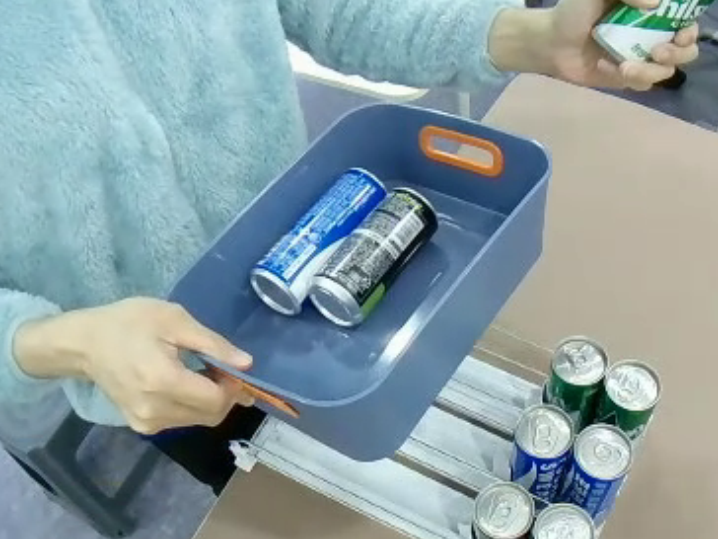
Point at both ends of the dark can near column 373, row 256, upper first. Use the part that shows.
column 425, row 198 and column 323, row 315
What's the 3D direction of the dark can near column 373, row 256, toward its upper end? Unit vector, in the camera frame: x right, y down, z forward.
[0.59, -0.69, 0.41]
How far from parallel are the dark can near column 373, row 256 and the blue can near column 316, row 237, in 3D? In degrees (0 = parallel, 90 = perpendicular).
2°
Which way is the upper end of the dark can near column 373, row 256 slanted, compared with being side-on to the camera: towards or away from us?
away from us
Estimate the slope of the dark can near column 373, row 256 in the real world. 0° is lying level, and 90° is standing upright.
1°
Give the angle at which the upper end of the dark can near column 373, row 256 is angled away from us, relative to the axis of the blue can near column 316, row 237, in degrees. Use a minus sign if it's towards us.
0
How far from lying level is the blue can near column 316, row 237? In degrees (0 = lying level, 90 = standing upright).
1°
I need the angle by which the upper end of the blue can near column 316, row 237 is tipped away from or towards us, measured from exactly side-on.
away from us by 25°
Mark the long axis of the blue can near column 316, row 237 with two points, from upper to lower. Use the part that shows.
column 371, row 175 and column 262, row 300
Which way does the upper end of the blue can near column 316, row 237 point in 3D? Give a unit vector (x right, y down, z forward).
[0.57, -0.70, 0.42]
